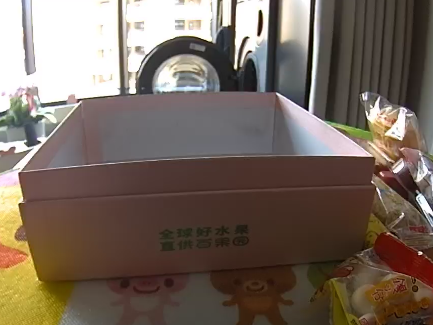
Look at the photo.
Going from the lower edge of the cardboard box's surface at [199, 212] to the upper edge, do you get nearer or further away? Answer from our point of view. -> Nearer.
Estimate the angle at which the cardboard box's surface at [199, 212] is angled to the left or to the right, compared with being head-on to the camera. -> To the right by 7 deg.
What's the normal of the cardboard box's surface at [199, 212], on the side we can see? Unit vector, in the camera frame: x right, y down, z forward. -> x=0.15, y=0.35, z=-0.93
